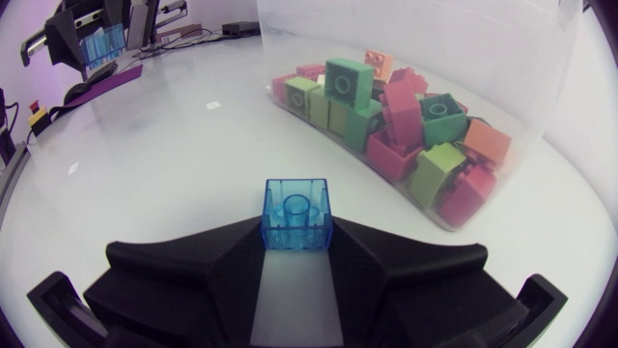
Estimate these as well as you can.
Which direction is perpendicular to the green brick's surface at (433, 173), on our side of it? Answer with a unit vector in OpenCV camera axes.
(-0.81, 0.42, -0.40)

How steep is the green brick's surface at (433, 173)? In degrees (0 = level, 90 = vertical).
86 deg

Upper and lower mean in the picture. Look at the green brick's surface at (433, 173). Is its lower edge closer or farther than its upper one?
farther

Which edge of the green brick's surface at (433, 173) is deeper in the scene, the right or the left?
left

